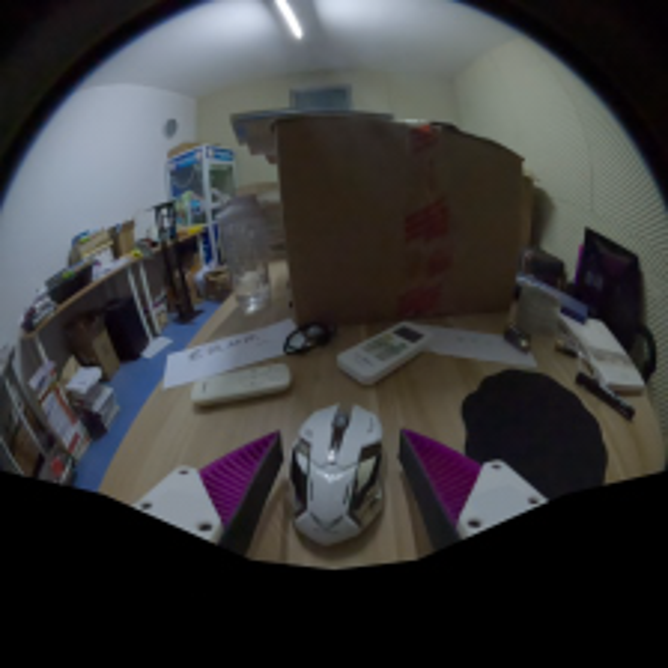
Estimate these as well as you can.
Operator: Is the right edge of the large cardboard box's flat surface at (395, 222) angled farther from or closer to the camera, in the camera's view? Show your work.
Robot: Normal (right, down, forward): x=0.11, y=0.50, z=-0.86
Result: Farther.
